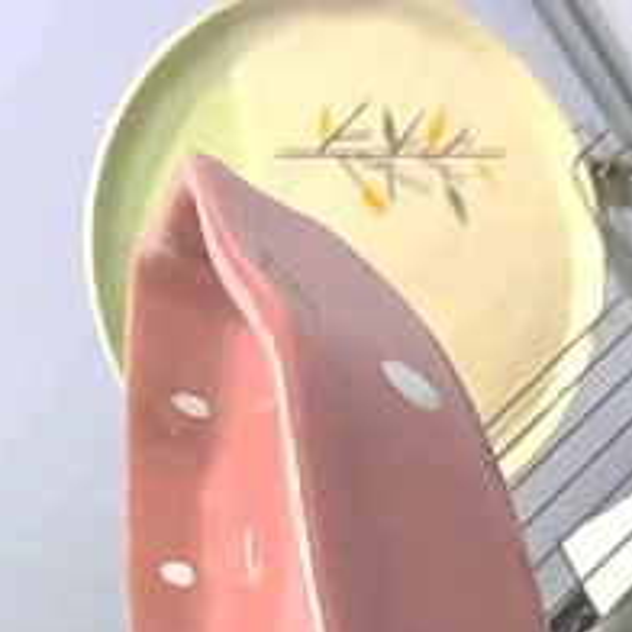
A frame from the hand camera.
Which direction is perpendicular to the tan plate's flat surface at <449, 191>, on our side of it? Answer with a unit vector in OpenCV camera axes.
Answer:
x=0.10, y=0.04, z=-0.99
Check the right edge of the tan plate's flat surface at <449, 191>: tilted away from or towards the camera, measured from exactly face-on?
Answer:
away
